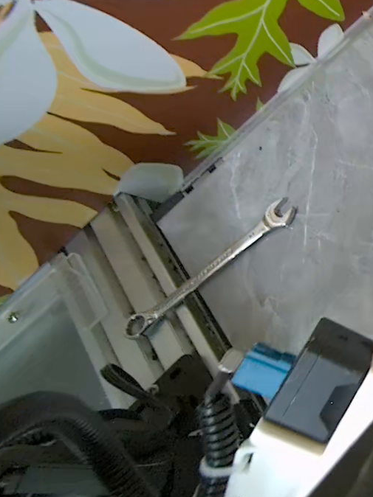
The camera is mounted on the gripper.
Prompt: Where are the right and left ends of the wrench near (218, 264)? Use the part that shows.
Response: (292, 204) and (128, 336)

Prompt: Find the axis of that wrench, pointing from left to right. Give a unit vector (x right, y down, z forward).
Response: [0.68, -0.61, -0.41]

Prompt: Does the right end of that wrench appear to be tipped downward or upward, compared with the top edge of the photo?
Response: Up.

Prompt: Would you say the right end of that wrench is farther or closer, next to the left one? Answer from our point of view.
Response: Closer.

